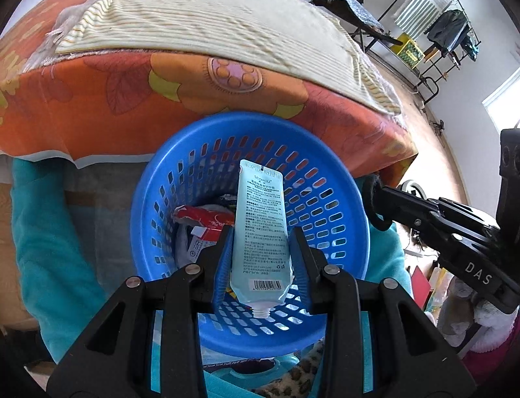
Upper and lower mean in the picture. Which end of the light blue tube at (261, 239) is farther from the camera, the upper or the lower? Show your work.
Ends: upper (261, 159); lower (261, 318)
Axis, lower to upper (right, down, forward): x=0.00, y=-0.81, z=0.59
Result: upper
